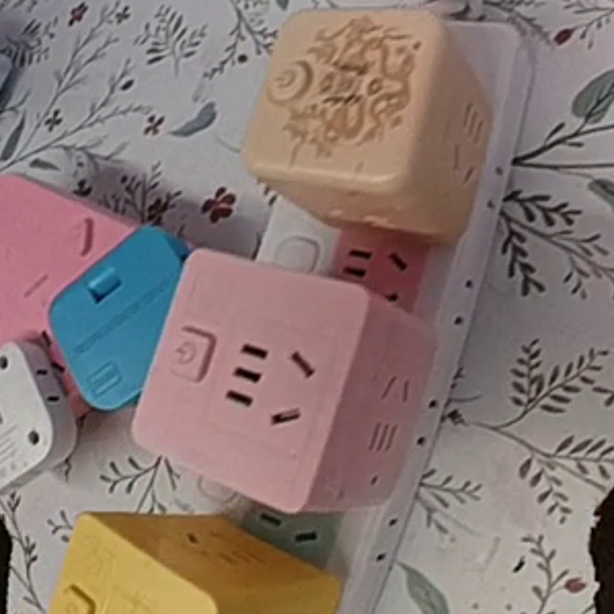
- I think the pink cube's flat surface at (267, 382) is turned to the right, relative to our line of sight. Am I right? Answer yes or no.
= no
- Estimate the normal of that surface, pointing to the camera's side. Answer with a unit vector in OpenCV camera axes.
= x=-0.44, y=-0.21, z=-0.87
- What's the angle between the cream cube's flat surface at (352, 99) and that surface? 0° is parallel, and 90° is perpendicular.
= 2 deg
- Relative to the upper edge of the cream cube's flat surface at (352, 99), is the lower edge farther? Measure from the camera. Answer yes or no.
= no
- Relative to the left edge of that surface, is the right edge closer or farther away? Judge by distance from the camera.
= closer
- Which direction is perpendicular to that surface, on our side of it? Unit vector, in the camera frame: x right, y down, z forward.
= x=-0.46, y=-0.19, z=-0.87
